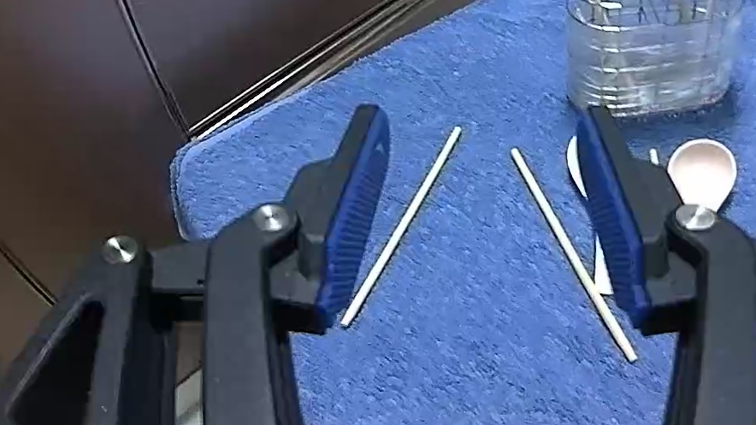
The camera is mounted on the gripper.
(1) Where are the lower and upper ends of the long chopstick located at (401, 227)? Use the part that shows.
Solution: (342, 326) and (459, 126)
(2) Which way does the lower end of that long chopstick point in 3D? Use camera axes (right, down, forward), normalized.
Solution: [-0.47, 0.75, -0.48]
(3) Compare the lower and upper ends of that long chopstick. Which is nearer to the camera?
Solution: lower
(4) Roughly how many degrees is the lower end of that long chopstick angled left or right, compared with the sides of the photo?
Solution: left by 30°
